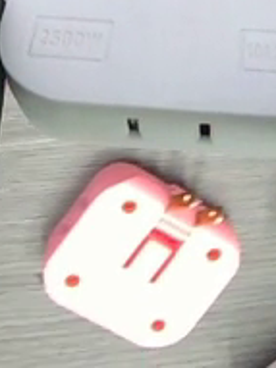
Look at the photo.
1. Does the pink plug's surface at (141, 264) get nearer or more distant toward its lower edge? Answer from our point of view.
more distant
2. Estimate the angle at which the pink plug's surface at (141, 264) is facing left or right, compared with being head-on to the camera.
8° right
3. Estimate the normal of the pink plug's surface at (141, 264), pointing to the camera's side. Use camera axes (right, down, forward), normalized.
x=0.11, y=0.50, z=-0.86
